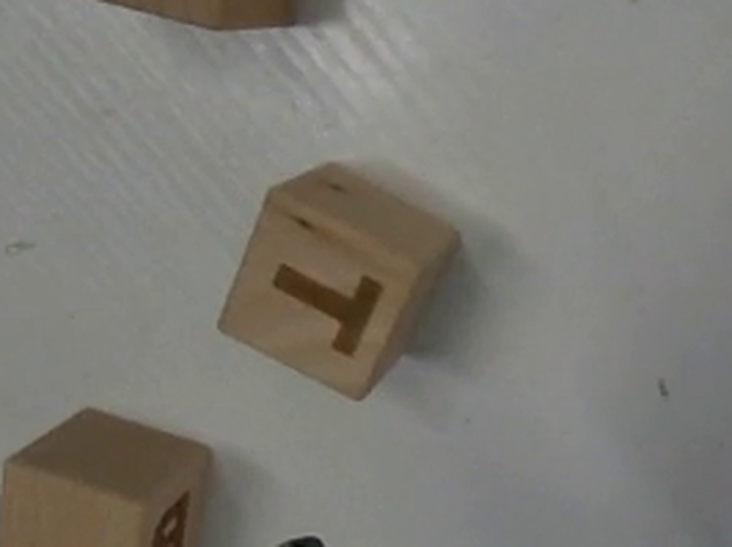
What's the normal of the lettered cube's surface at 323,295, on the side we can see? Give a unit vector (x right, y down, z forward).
(-0.30, 0.23, -0.93)
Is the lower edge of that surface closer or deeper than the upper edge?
deeper
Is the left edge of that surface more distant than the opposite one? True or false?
true
